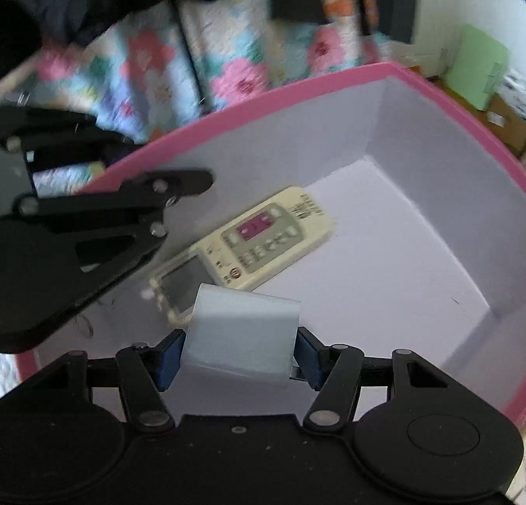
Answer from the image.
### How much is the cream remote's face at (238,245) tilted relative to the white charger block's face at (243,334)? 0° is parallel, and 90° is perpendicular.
6 degrees

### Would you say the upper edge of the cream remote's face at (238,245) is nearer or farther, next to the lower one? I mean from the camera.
farther

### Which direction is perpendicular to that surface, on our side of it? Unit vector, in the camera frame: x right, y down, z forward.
[-0.02, -0.41, -0.91]

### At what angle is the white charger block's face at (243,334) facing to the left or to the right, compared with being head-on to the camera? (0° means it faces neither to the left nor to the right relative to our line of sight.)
1 degree to the right

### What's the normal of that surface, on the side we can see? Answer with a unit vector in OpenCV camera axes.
[0.08, -0.39, -0.92]

